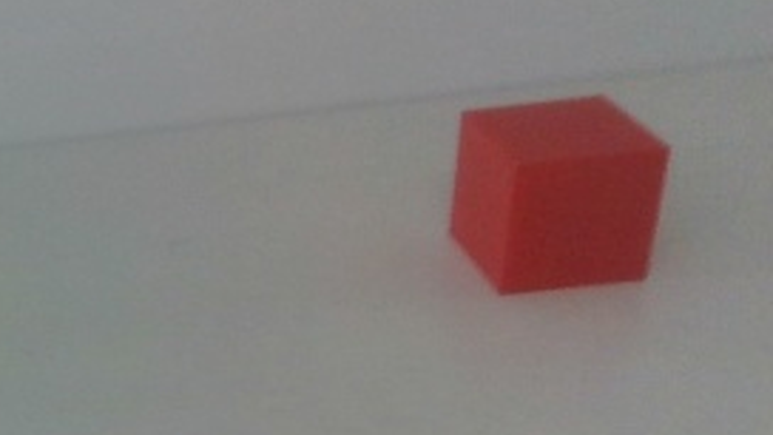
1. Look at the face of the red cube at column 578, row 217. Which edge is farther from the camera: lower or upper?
lower
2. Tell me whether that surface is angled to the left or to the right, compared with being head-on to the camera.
right
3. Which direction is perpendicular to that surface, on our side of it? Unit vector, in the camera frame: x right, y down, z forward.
x=0.25, y=0.45, z=-0.86
